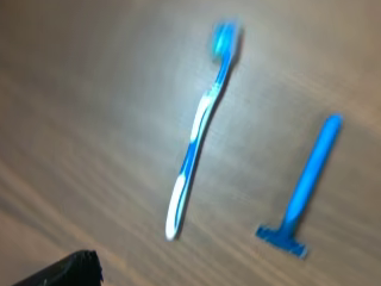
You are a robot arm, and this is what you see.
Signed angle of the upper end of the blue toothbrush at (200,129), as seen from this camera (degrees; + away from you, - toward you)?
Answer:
6
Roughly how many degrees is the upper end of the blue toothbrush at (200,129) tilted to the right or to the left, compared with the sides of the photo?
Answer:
18 deg to the right
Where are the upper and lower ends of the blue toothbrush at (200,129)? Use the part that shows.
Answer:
(236,23) and (164,239)
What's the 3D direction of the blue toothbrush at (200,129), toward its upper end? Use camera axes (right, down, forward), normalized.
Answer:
[0.31, -0.95, 0.06]
